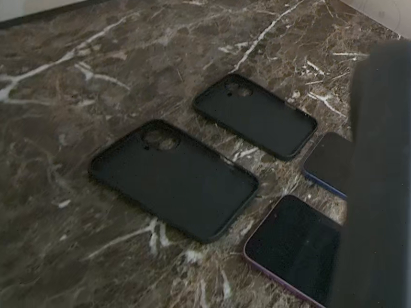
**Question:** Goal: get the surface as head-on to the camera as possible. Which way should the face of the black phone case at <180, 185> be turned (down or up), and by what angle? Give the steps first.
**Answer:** Normal (right, down, forward): (0.02, -0.60, -0.80)
Result: Turn it 33° down

